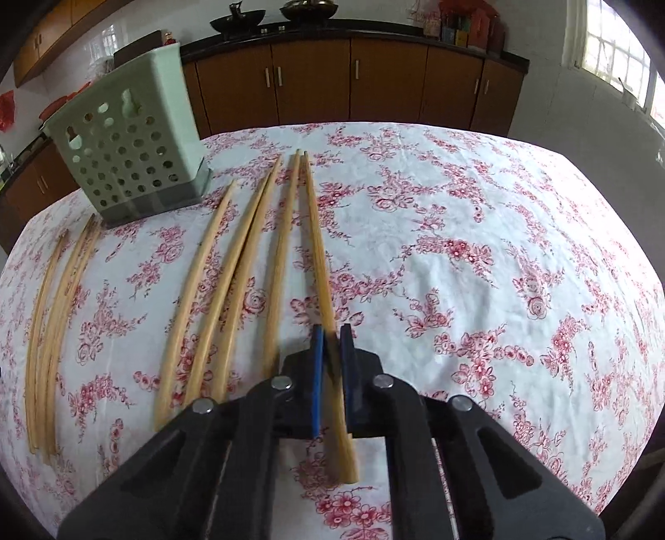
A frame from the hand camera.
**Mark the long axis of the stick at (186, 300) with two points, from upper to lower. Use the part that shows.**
(235, 180) and (159, 424)

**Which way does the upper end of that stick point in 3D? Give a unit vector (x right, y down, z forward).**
x=0.02, y=-0.82, z=0.58

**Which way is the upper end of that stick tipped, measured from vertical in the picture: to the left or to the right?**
right

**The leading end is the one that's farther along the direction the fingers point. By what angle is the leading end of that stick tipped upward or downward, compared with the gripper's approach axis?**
40 degrees up

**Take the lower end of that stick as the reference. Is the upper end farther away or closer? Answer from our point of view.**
farther away

